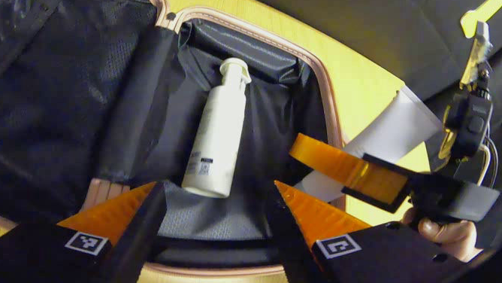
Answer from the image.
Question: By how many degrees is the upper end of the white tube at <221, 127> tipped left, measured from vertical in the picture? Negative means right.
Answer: -15

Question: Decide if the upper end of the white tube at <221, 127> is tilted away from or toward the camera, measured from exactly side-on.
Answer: away from the camera

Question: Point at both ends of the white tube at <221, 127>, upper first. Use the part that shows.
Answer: <239, 59> and <202, 195>

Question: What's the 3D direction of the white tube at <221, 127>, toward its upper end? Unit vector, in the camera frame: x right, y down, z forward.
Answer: [0.14, -0.90, 0.41]

